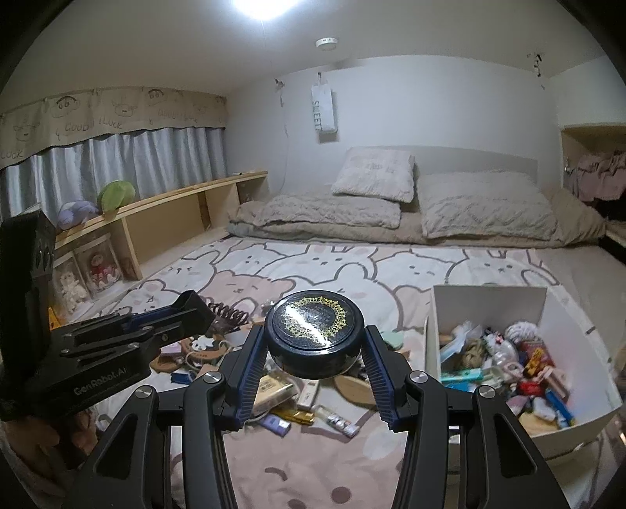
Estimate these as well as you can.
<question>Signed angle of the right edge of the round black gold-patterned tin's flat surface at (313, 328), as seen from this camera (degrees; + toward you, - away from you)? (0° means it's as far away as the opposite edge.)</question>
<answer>4</answer>
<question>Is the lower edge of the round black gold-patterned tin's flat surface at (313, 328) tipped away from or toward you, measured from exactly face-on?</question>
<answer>Toward me.</answer>
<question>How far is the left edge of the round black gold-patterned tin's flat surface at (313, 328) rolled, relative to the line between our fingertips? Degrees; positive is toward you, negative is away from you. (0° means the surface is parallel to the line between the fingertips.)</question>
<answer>-3</answer>
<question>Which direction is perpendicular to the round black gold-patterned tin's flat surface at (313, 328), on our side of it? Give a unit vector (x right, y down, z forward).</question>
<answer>[-0.05, -0.85, -0.52]</answer>
